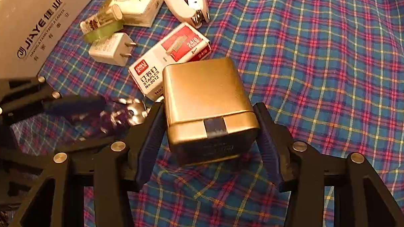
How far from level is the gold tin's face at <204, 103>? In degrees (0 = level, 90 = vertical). 19 degrees
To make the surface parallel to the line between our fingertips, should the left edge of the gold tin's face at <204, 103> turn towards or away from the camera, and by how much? turn it away from the camera by 1 degree
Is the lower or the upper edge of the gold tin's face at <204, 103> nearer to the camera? lower
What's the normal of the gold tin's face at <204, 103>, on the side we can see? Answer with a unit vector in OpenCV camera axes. x=0.00, y=-0.46, z=-0.89
